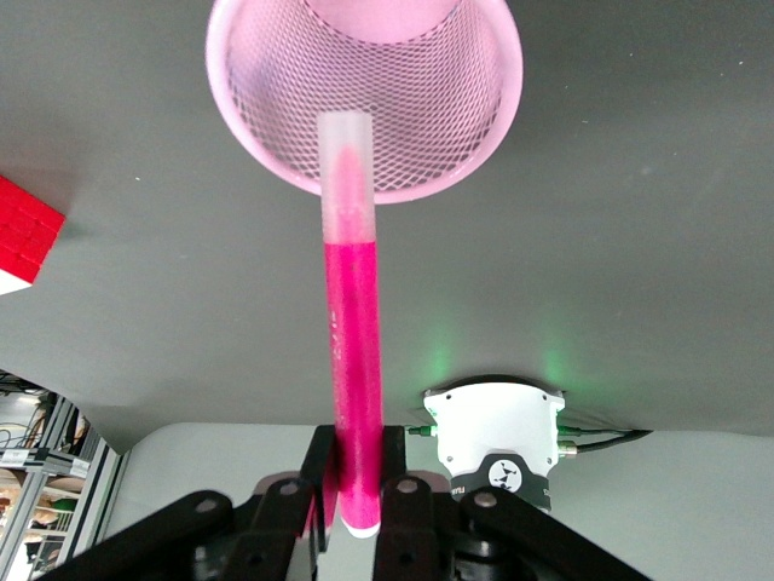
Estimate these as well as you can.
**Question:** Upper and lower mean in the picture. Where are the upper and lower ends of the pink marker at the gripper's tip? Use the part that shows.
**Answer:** (346,112) and (361,537)

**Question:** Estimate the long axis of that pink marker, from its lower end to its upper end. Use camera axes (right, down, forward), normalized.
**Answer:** x=-0.02, y=-0.98, z=-0.20

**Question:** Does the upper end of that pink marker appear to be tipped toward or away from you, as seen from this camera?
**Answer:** toward me

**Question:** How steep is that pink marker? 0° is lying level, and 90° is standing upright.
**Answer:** 47 degrees

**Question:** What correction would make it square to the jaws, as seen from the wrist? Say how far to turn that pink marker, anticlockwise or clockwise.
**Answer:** 0 degrees

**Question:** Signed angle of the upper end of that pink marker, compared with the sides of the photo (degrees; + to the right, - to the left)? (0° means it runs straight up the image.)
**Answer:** -2

